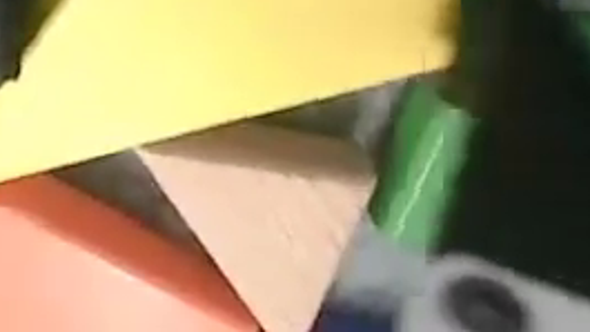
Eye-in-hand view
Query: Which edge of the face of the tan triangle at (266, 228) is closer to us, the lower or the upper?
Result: upper
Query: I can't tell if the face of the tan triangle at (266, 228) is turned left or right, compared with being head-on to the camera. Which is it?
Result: right
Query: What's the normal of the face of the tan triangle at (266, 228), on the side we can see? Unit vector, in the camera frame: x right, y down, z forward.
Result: [0.25, 0.75, -0.61]
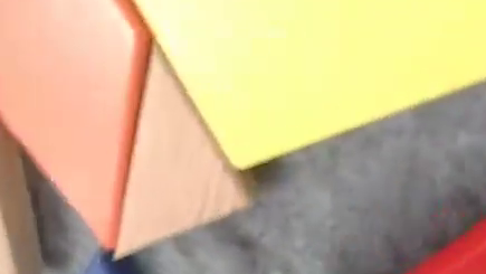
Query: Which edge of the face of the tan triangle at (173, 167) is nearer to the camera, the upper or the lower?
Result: upper
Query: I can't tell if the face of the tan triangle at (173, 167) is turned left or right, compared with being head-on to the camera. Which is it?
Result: left
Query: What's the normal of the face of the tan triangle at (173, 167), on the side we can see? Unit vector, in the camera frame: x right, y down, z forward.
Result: [-0.24, 0.37, -0.90]
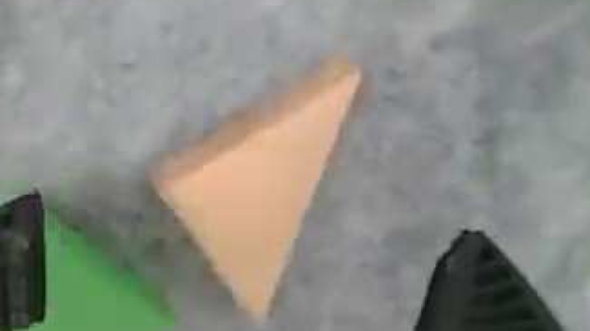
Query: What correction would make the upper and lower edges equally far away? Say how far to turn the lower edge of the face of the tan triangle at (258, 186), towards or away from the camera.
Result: turn it 33° towards the camera
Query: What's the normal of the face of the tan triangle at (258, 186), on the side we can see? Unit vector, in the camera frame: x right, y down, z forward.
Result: [0.37, 0.49, -0.79]
